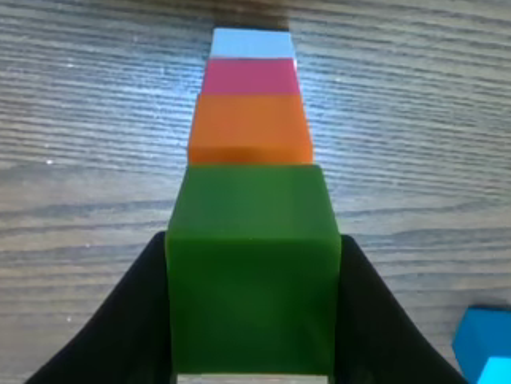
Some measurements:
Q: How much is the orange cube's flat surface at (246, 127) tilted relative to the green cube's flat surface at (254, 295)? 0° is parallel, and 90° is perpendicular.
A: 69 degrees
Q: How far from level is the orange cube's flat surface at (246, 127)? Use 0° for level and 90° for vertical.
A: 87 degrees
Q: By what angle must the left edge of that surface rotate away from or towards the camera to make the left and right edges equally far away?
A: turn it away from the camera by 1 degree
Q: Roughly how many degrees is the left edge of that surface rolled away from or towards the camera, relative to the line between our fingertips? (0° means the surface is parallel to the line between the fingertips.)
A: 0 degrees
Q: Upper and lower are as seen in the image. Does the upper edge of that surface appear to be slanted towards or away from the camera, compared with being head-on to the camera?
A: away
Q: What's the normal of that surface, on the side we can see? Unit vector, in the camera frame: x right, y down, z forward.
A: (0.02, -0.79, -0.62)
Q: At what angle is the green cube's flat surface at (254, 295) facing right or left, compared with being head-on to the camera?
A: 0 degrees
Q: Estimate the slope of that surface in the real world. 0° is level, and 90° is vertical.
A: 17 degrees
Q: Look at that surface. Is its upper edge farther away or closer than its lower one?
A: closer
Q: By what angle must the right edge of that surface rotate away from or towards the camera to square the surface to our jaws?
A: 0 degrees
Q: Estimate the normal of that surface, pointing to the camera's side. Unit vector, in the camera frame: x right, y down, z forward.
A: (0.01, 0.30, -0.95)
